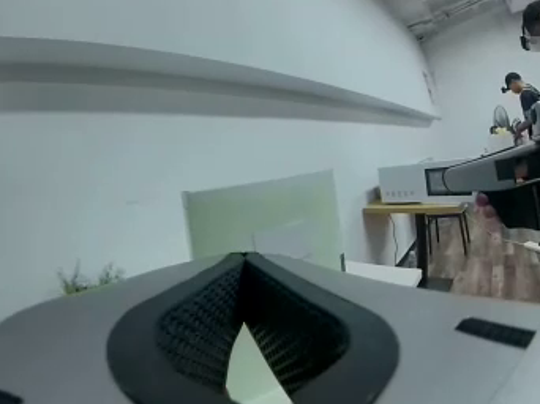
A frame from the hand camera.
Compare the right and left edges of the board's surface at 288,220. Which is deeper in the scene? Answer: Right
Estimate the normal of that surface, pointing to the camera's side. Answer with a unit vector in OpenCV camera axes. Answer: [0.55, 0.02, -0.83]
